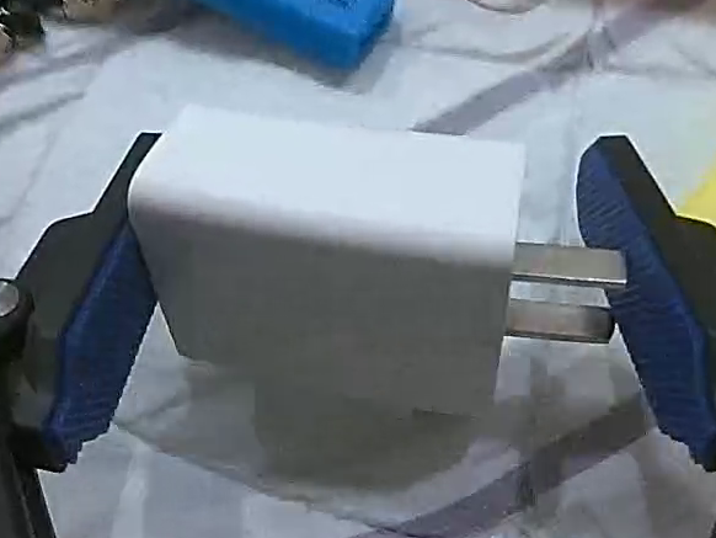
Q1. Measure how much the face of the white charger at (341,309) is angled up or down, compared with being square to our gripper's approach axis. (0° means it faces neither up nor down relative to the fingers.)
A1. 11 degrees down

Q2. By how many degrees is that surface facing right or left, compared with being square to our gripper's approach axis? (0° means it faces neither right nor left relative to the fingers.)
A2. 11 degrees left

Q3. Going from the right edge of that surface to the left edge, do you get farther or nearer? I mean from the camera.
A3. farther

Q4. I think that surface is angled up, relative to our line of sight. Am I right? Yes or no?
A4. no

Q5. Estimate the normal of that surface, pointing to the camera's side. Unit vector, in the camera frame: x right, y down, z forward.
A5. (-0.21, 0.74, -0.64)

